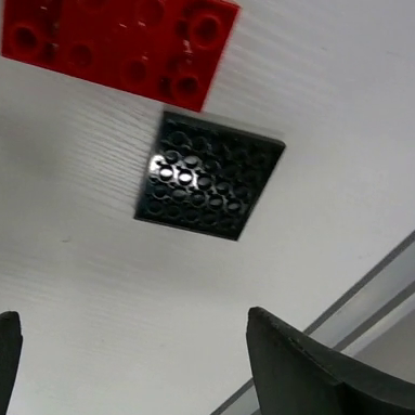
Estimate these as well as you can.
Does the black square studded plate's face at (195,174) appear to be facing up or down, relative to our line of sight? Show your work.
Normal (right, down, forward): (0.10, 0.57, -0.81)
Result: Down

